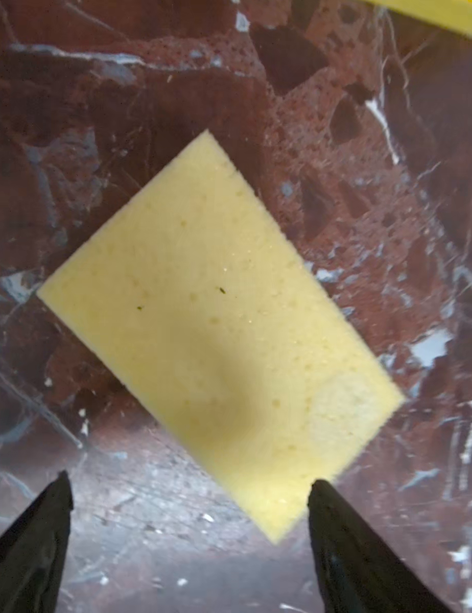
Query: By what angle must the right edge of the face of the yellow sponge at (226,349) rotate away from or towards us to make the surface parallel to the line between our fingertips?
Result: turn it towards us by 10 deg
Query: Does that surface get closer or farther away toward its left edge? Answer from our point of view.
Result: closer
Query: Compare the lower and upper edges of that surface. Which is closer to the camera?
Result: upper
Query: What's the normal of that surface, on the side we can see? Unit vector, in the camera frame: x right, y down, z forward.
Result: x=0.32, y=0.08, z=-0.94
